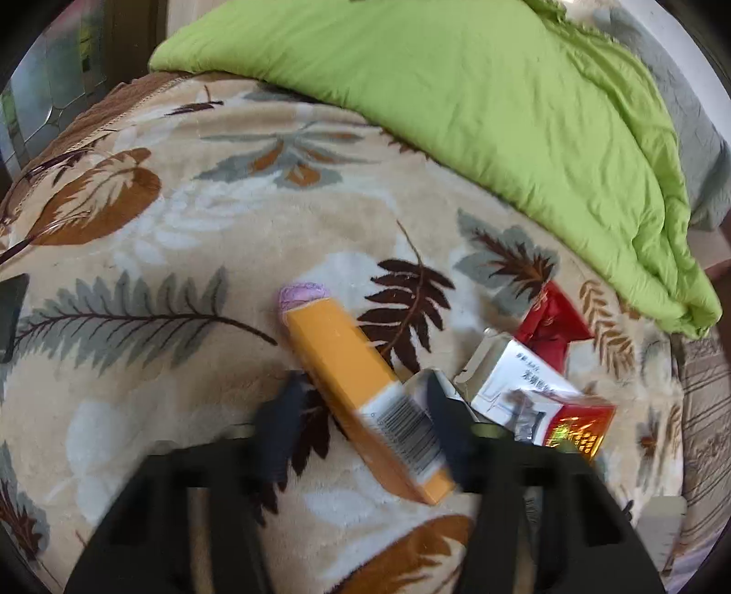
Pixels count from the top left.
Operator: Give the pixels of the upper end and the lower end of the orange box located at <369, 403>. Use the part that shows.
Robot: <307, 298> and <436, 503>
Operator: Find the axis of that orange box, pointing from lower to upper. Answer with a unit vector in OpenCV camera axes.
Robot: [-0.52, -0.84, 0.14]
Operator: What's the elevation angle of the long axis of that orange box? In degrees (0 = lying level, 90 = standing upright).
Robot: 6 degrees
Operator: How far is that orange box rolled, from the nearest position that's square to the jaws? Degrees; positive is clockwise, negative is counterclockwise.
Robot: -34
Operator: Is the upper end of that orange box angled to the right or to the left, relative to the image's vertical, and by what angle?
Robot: 32 degrees to the left
